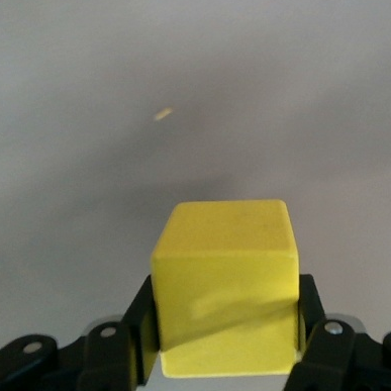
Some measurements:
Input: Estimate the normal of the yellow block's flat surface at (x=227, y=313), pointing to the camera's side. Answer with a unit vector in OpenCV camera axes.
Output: x=-0.16, y=0.30, z=-0.94
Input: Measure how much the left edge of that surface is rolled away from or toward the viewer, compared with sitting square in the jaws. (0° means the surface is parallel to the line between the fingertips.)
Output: 1° away
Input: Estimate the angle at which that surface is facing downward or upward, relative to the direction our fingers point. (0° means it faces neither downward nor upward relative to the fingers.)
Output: 5° down
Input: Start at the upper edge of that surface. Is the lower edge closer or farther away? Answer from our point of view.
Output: farther away
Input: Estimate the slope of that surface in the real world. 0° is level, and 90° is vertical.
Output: 12°
